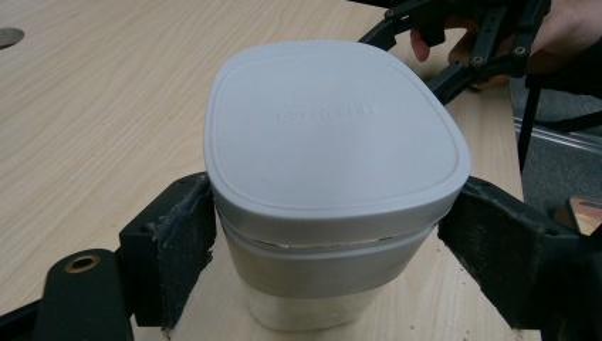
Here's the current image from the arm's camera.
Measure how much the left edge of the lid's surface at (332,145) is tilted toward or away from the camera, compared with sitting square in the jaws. toward by 3°
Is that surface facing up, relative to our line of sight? yes
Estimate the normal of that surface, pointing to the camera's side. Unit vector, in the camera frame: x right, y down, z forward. x=0.05, y=-0.60, z=-0.80
